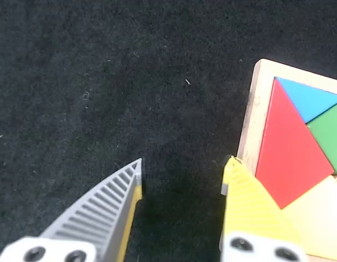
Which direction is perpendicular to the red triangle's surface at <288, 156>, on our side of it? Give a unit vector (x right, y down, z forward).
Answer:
(0.14, -0.12, -0.98)
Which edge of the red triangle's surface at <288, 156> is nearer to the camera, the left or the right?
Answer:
the left edge
